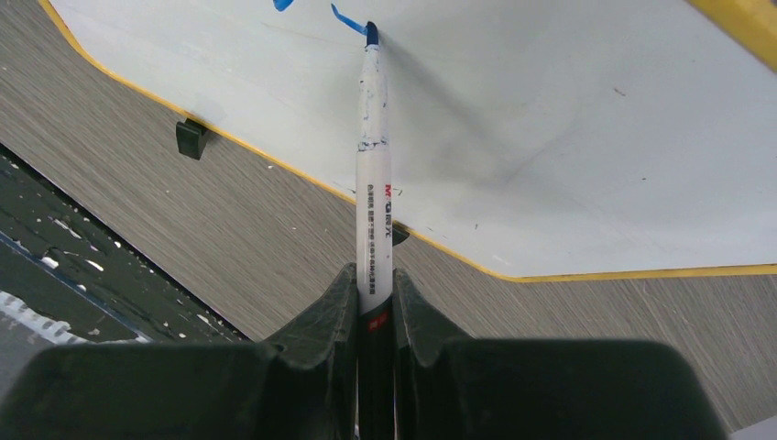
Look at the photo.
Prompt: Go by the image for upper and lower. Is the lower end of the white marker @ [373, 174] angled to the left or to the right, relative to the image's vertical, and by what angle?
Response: 1 degree right.

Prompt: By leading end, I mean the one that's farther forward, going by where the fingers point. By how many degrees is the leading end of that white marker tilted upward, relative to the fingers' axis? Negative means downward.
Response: 45

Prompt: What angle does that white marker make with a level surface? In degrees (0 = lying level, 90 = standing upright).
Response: 21 degrees.

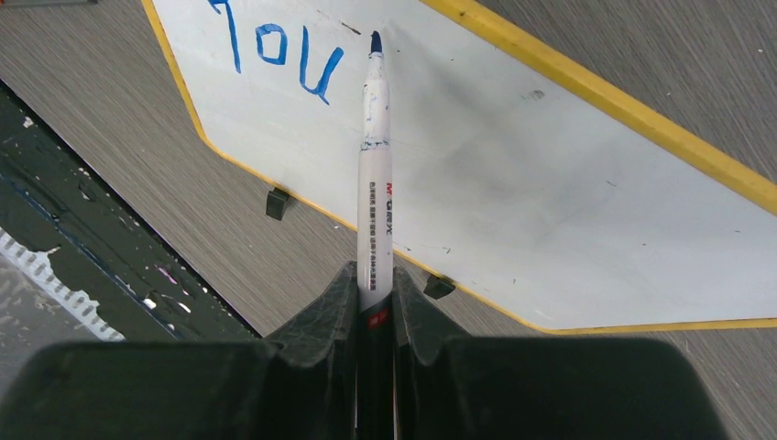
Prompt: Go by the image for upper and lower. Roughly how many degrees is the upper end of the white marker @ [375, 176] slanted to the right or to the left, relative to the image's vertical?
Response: 0 degrees.

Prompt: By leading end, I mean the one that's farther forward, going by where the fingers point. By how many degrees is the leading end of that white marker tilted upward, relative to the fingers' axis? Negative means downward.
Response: 38

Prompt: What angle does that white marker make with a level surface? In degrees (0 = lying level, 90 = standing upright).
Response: 21 degrees.

